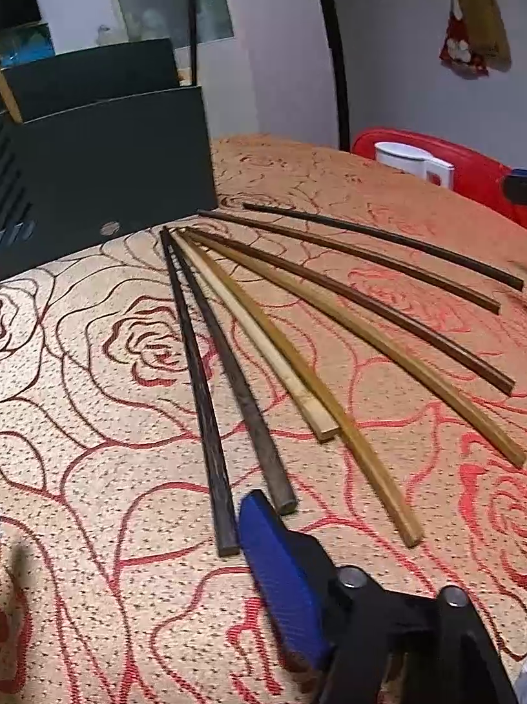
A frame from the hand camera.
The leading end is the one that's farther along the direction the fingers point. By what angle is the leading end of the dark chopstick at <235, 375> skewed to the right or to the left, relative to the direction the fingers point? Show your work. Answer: Ends: upper <172, 241>; lower <288, 514>
Axis, lower to upper (right, down, forward): (-0.34, -0.61, 0.72)
Fingers: (-0.37, -0.16, 0.92)
Result: 4° to the left
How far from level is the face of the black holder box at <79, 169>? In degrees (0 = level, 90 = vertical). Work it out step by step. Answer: Normal (right, down, forward): (0.57, 0.56, -0.61)
Up: (0.04, -0.77, -0.64)
Result: 89°
